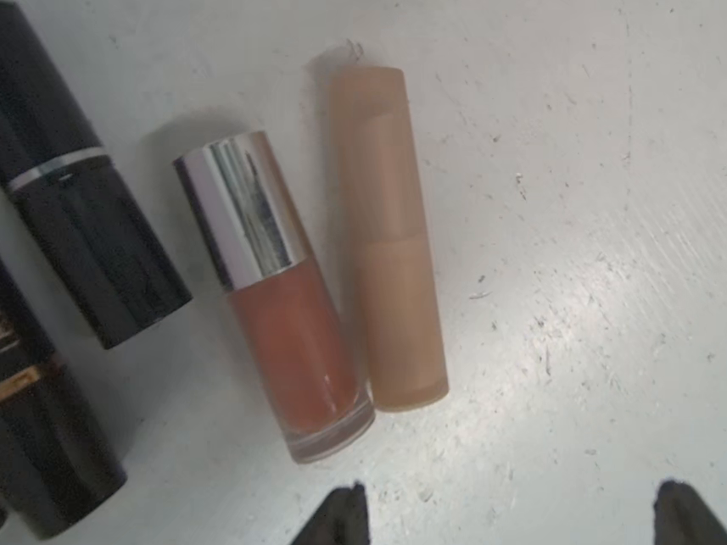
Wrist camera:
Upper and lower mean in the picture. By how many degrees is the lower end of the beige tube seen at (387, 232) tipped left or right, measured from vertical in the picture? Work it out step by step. Ends: lower (415, 407); upper (361, 65)
Result: Right by 9°.
